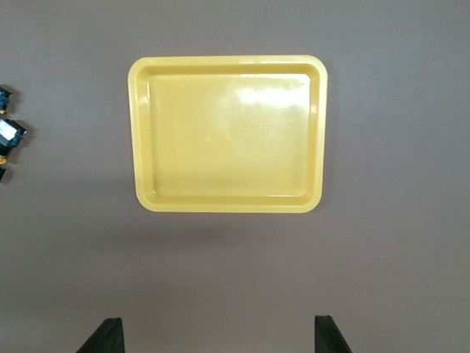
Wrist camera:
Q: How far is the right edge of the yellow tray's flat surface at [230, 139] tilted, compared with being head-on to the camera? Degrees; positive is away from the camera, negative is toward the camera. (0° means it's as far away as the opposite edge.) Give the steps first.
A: Normal (right, down, forward): [-0.07, 0.15, -0.99]
Result: -5
